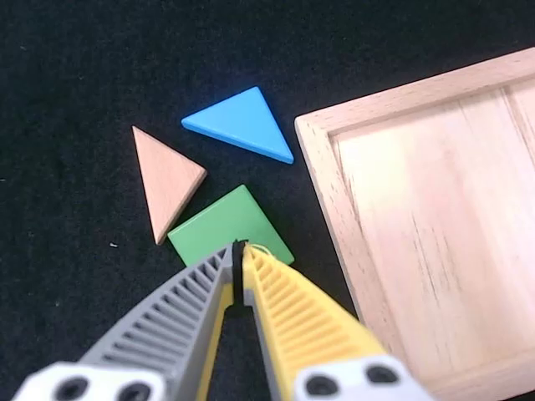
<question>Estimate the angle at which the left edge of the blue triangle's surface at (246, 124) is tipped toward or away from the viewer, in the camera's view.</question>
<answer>away by 6°</answer>
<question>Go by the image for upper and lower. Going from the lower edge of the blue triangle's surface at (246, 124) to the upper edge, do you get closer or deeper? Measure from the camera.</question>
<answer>deeper</answer>
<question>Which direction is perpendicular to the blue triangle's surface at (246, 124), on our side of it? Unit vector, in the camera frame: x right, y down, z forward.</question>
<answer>x=-0.04, y=-0.13, z=-0.99</answer>
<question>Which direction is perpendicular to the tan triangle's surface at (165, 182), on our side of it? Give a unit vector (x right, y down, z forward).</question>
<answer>x=-0.01, y=-0.12, z=-0.99</answer>
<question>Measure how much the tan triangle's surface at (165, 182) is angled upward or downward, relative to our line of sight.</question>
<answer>up by 10°</answer>
